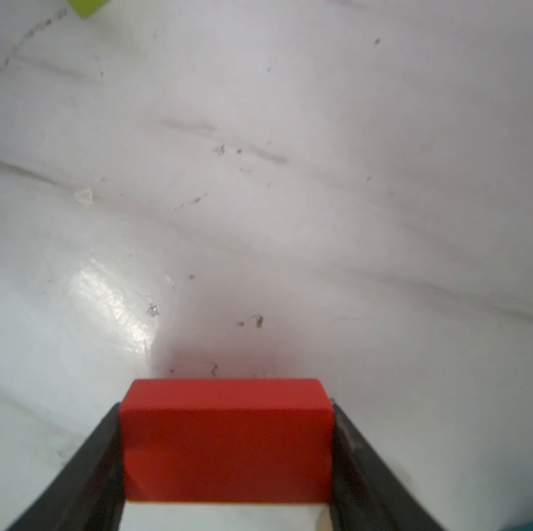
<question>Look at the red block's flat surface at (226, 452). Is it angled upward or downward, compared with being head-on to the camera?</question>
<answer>Down.</answer>
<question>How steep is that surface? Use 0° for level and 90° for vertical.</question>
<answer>1 deg.</answer>
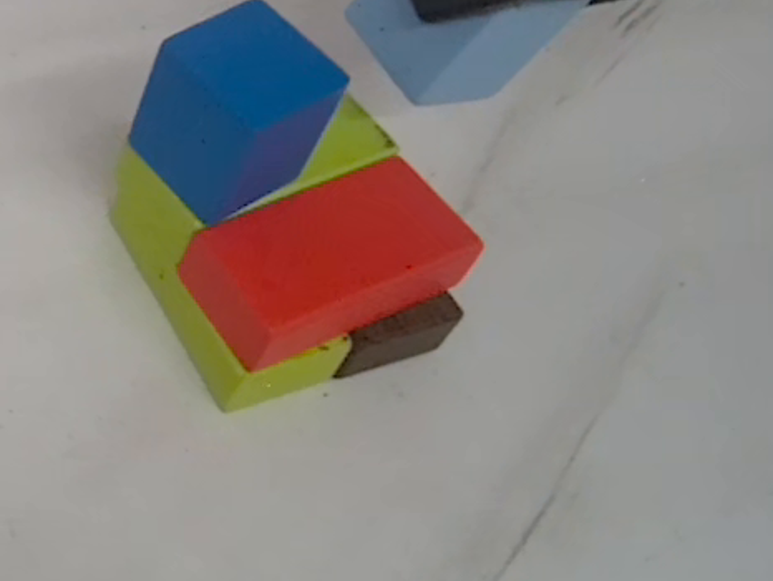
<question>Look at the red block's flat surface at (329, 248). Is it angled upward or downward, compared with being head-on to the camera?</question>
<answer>Up.</answer>
